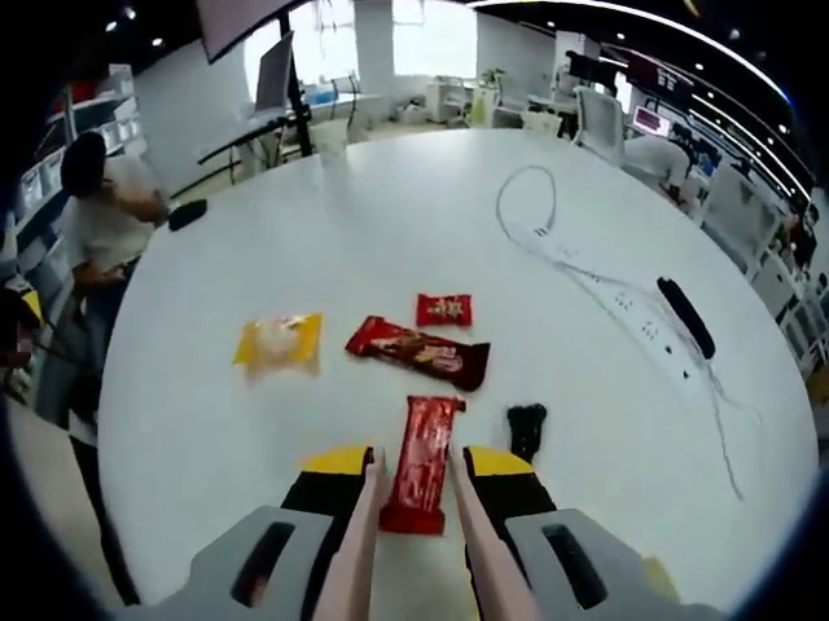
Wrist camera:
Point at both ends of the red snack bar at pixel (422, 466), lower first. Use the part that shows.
(407, 535) and (435, 394)

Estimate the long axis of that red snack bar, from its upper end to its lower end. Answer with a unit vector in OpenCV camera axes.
x=-0.19, y=0.79, z=-0.58

